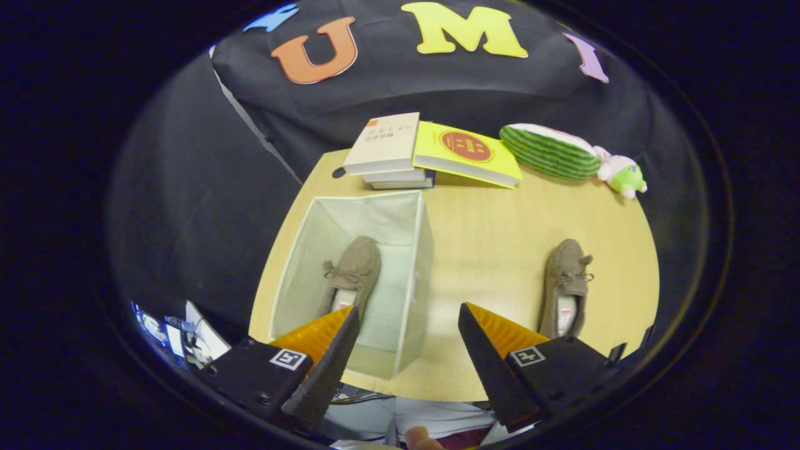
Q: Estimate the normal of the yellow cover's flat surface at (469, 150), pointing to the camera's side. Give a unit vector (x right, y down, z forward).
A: x=0.12, y=-0.49, z=-0.86
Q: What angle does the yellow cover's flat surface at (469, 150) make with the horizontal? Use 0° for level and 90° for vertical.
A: 21°
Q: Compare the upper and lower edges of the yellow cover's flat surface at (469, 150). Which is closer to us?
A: lower
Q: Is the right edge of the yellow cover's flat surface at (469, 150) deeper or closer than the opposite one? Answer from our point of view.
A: deeper
